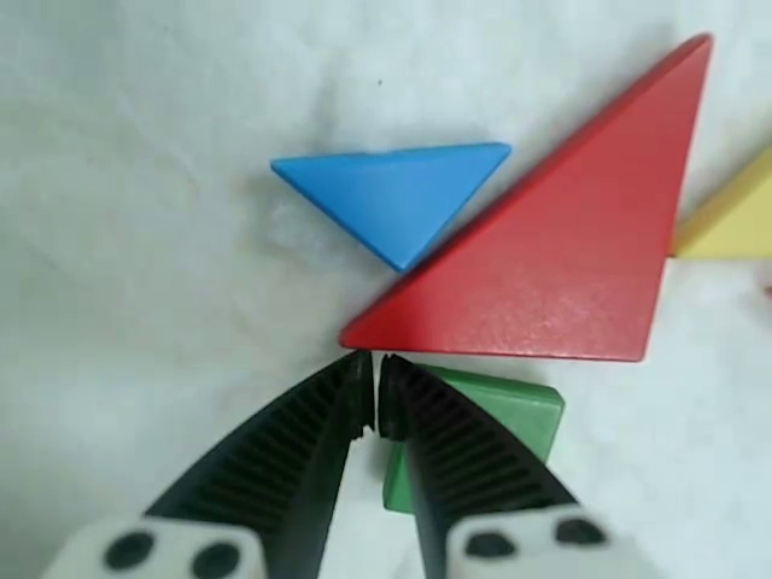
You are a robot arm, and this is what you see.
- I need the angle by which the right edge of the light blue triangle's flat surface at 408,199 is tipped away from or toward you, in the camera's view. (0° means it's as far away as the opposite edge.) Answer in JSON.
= {"direction": "away", "degrees": 12}
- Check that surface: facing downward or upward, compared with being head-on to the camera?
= Down.
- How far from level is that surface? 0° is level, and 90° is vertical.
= 6°.
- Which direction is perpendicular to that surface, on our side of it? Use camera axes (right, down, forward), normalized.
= (0.16, 0.32, -0.93)
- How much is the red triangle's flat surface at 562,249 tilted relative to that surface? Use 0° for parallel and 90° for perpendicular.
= 8°.
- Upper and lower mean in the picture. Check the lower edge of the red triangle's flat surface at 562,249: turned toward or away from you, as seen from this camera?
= Away.
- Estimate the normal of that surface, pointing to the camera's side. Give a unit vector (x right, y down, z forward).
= (0.04, 0.28, -0.96)
